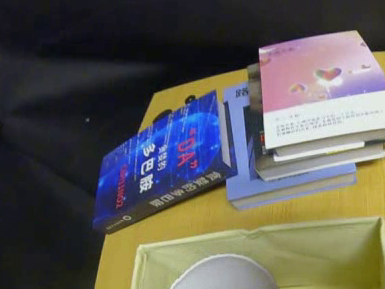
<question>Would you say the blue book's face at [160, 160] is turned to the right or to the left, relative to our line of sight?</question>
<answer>To the left</answer>
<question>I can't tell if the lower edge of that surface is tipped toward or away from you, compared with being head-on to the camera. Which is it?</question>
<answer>Toward me</answer>
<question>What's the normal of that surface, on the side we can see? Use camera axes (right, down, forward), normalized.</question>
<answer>(-0.63, -0.49, -0.60)</answer>
